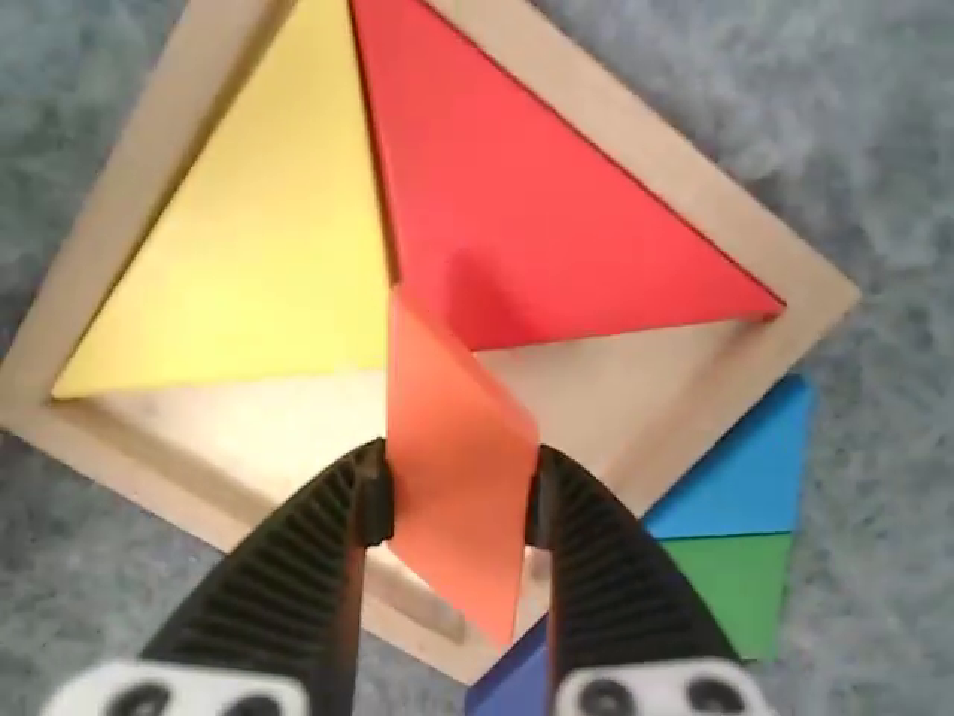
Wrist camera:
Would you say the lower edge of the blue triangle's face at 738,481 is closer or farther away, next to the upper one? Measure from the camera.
Farther away
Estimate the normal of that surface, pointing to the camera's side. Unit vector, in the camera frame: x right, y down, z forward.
(-0.01, 0.35, -0.94)
